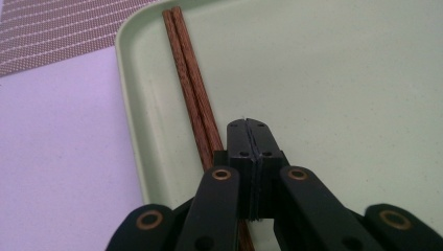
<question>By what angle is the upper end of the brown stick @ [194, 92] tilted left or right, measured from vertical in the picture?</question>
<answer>16° left</answer>
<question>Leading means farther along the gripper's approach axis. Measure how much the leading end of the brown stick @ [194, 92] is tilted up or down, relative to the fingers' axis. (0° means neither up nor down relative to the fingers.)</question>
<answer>45° up</answer>
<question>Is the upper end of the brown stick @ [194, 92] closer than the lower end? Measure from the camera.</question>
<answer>Nope</answer>
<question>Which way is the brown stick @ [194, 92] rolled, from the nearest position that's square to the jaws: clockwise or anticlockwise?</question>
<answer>Anticlockwise</answer>
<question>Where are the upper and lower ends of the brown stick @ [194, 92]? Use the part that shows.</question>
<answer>[170, 8] and [216, 166]</answer>
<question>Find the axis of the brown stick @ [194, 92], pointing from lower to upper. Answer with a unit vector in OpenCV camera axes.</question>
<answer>x=-0.28, y=-0.86, z=0.44</answer>
